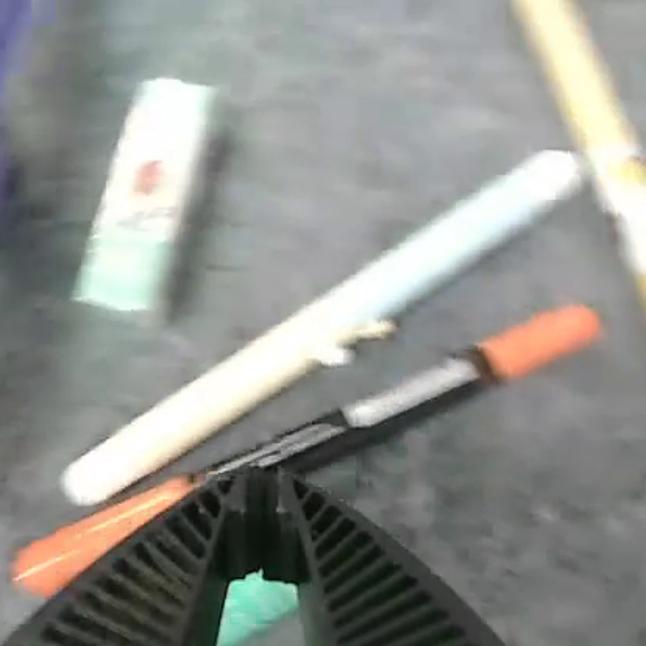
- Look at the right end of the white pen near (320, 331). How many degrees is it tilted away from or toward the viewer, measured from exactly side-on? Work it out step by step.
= Ends: right (579, 157); left (68, 498)
Axis, left to right (right, down, forward): x=0.83, y=-0.55, z=0.11
Result: 7° away from the viewer
